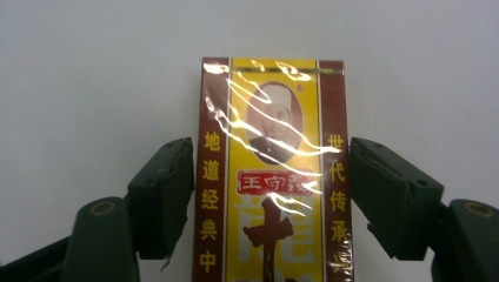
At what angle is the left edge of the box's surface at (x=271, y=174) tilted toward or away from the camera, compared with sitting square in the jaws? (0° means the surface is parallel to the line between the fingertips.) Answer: 1° toward
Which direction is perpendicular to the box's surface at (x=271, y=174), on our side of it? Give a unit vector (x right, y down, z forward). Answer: [0.03, -0.14, -0.99]
